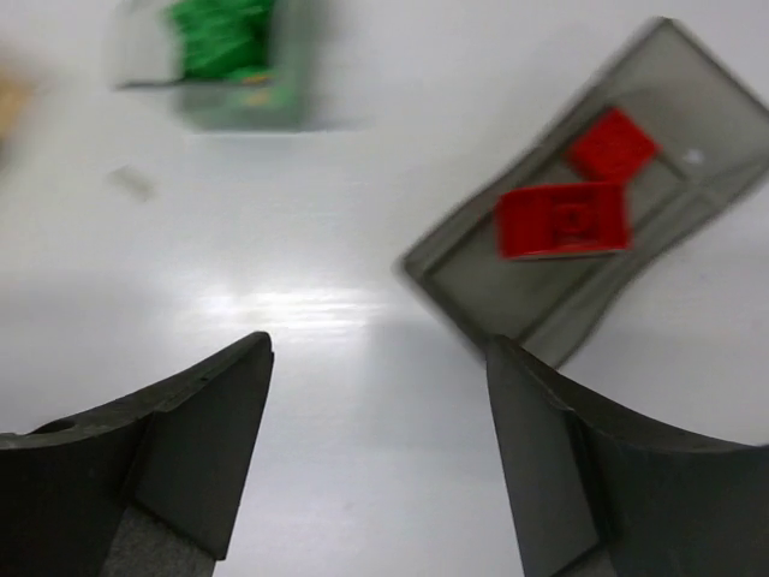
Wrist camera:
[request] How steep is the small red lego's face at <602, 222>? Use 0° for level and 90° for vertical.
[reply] 5°.
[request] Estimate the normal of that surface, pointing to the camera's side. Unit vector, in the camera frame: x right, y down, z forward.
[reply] [-0.03, -0.02, -1.00]
